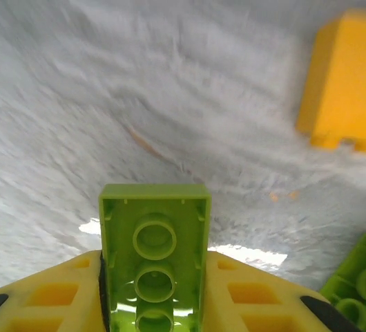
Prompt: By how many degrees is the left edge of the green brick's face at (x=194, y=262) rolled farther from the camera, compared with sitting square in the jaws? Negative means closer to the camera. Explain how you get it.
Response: Normal (right, down, forward): (0.08, 0.19, -0.98)
Line between the fingertips: (0.99, 0.00, 0.11)
Result: 2

